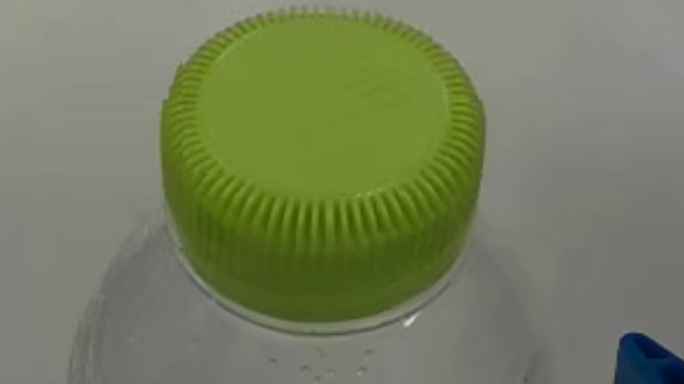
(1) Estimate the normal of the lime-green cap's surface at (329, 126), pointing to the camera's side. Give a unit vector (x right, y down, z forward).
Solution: x=0.03, y=-0.60, z=-0.80
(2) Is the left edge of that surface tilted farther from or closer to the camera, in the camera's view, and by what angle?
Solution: closer to the camera by 2 degrees
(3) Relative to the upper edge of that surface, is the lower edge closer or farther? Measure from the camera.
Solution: closer
